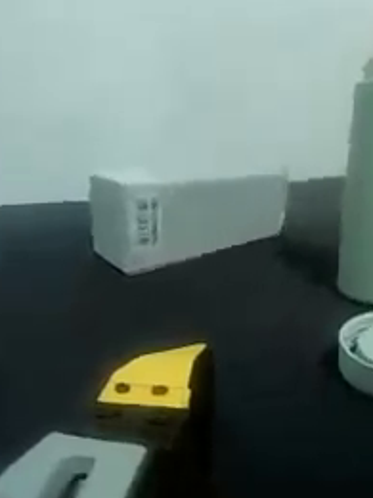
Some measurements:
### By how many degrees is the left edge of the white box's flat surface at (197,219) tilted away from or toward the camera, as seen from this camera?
Toward the camera by 40 degrees.

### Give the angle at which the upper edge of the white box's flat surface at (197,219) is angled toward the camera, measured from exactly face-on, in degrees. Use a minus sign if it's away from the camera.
16

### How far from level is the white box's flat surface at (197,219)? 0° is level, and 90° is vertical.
89 degrees.

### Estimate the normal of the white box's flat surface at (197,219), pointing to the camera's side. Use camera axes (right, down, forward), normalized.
[0.60, 0.26, -0.75]

